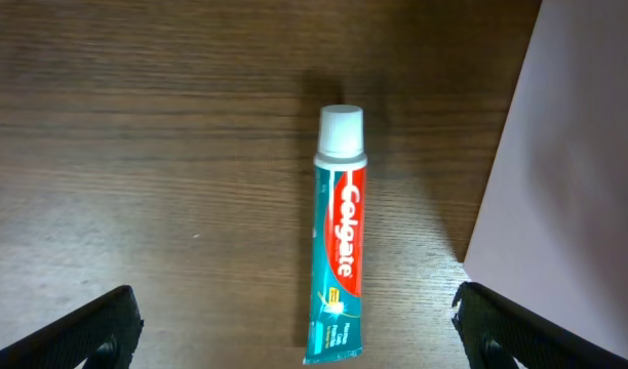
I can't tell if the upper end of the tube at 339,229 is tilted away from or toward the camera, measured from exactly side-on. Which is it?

toward

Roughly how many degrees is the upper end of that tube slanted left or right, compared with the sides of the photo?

3° right

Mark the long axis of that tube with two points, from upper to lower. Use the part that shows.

346,105 and 331,366

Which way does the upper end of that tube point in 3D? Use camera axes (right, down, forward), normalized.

(0.01, -0.91, -0.41)

